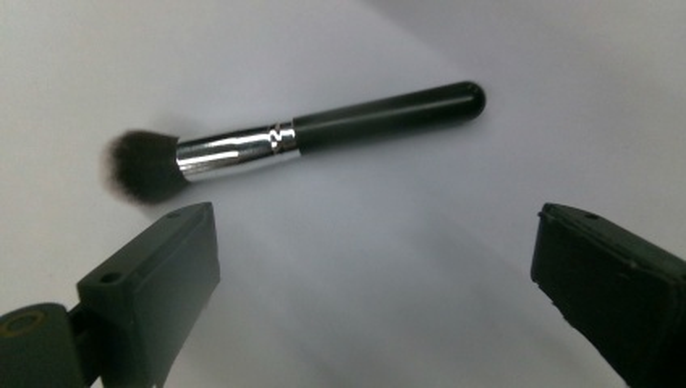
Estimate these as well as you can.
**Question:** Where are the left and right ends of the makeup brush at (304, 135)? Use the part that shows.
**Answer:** (111, 178) and (484, 96)

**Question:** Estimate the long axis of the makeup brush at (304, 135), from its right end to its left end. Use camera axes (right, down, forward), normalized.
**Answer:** [-0.98, 0.20, 0.04]

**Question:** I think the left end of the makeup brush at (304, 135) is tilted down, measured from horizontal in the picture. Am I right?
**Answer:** Yes

